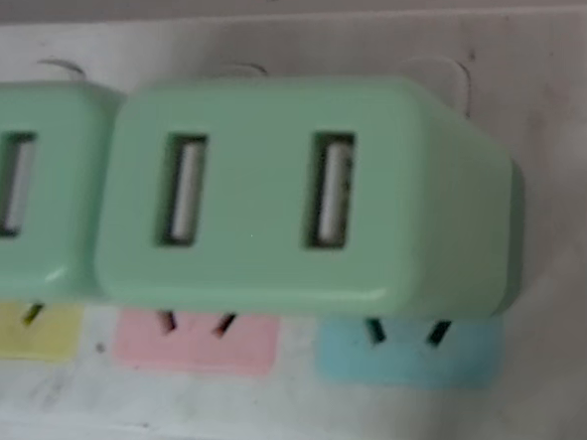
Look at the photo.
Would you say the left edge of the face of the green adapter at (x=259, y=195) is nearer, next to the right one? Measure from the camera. No.
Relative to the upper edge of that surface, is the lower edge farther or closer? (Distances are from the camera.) Closer.
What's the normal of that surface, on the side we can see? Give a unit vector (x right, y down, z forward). x=-0.54, y=-0.12, z=-0.84
